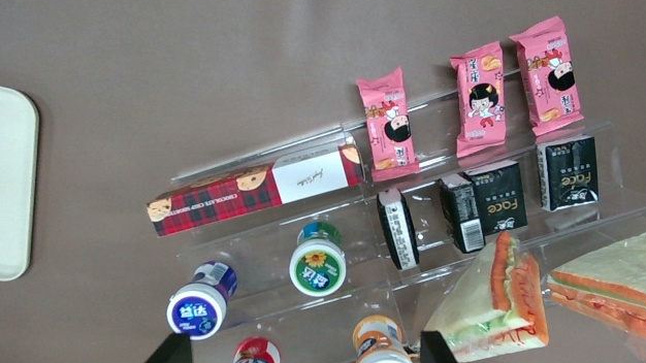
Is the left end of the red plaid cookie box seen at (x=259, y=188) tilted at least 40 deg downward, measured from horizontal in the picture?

No

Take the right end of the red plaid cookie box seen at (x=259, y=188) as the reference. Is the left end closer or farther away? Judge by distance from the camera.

Farther away

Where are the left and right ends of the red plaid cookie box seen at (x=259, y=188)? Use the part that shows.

(x=149, y=218) and (x=361, y=160)

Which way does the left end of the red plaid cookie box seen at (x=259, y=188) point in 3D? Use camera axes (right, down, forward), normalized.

[-0.96, 0.26, 0.07]

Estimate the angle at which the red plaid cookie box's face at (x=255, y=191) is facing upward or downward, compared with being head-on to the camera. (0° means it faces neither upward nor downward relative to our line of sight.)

Down by 13 deg

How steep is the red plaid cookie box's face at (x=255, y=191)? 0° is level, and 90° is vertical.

2 deg

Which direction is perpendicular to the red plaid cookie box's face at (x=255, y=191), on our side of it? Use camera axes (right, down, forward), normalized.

[-0.02, 0.20, -0.98]

